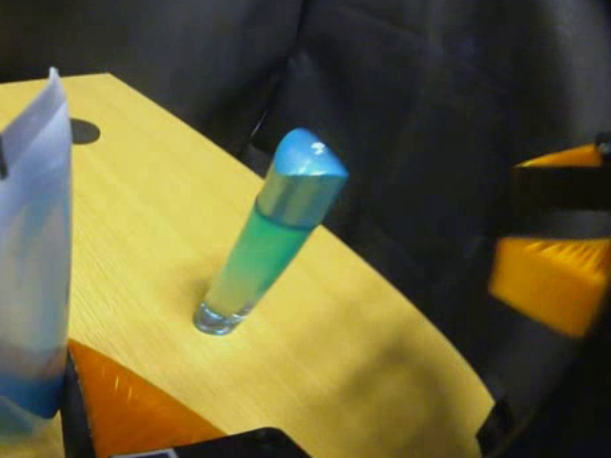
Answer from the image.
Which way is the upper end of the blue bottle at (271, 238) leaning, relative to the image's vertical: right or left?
right

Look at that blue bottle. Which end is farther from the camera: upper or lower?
lower

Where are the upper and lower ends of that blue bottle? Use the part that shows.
(323, 137) and (205, 332)

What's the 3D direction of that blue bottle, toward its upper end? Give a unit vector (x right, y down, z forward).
x=0.41, y=-0.70, z=-0.58

